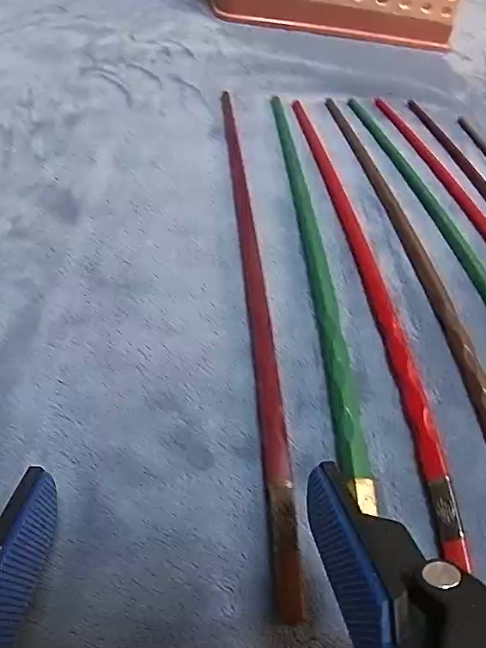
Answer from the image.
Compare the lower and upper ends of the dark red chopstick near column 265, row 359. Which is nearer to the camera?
Lower

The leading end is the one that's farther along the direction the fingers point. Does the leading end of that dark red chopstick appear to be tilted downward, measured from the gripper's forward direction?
No

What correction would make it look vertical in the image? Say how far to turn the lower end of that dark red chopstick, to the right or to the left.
Turn it left by 7 degrees

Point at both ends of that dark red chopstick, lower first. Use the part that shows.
column 291, row 626 and column 223, row 92

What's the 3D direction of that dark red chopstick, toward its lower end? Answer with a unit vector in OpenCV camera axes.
[0.09, 0.83, -0.55]

